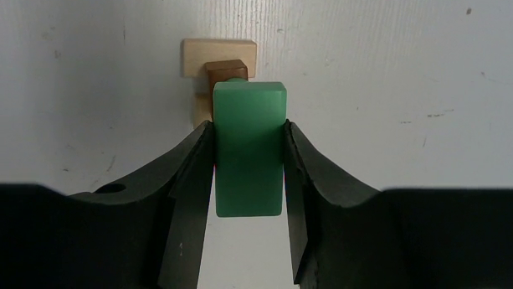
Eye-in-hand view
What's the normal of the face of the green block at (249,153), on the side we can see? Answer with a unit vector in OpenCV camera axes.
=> [0.11, 0.36, -0.92]
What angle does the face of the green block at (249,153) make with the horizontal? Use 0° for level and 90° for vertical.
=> 7 deg
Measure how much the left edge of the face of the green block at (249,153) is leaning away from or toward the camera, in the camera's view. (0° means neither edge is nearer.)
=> 6 deg toward the camera
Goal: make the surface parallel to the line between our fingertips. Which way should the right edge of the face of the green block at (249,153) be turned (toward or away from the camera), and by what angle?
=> Turn it 8 deg toward the camera
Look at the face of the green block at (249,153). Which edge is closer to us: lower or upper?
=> The upper edge
